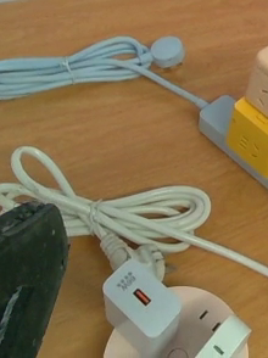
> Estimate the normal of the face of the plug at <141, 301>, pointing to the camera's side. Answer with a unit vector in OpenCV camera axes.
x=-0.02, y=-0.54, z=-0.84
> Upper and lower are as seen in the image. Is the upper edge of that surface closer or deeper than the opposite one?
Deeper.
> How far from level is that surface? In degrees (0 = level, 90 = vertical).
1 deg.
